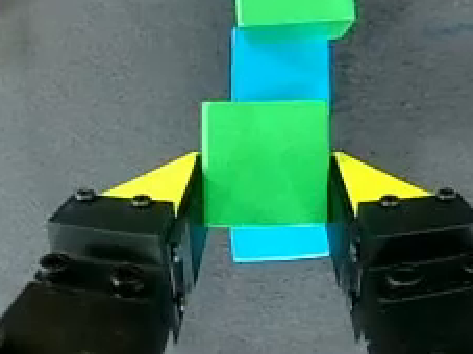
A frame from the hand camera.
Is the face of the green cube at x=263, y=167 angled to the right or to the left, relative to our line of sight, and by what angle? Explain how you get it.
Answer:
Normal (right, down, forward): (-0.09, 0.15, -0.99)
Result: 1° to the left.
